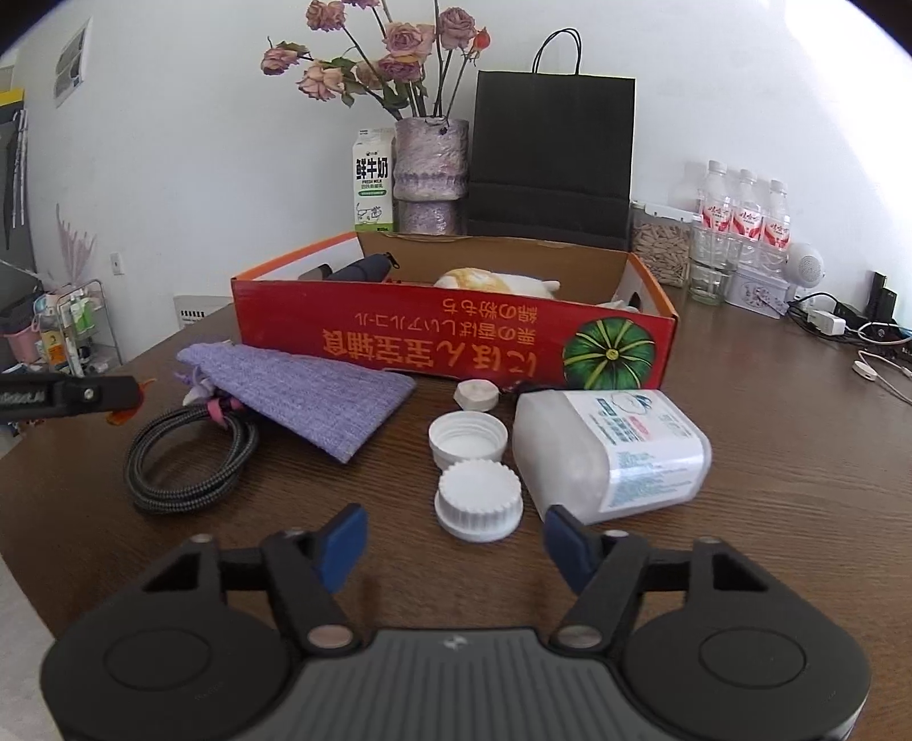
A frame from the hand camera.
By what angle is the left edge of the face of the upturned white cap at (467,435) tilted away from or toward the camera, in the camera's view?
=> Toward the camera by 2°.
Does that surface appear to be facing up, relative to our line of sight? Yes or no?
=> Yes.
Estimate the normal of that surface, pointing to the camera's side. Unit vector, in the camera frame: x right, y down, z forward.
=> (0.00, -0.87, -0.49)
